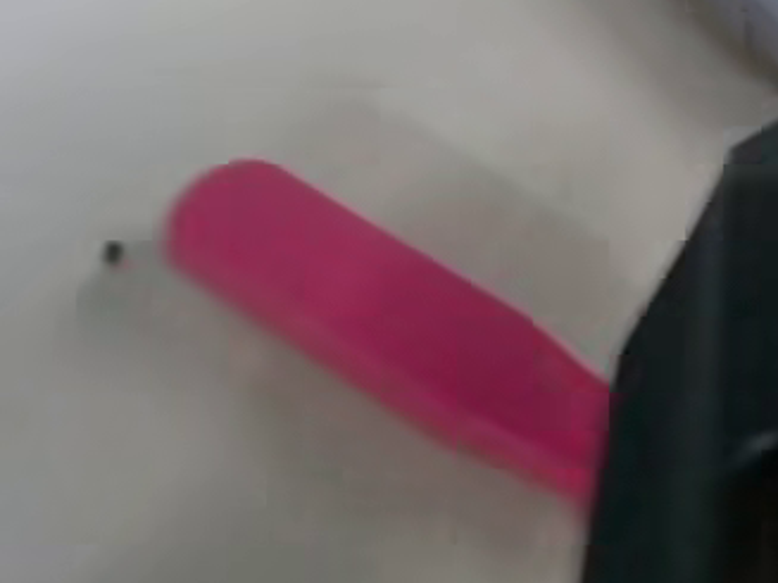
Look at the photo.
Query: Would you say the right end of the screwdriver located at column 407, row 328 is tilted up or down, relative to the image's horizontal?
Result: Down
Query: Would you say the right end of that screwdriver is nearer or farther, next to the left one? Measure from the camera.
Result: Nearer
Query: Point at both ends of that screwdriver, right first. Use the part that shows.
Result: column 612, row 461 and column 190, row 185
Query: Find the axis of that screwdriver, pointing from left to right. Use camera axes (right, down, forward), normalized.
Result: (0.74, 0.51, -0.45)
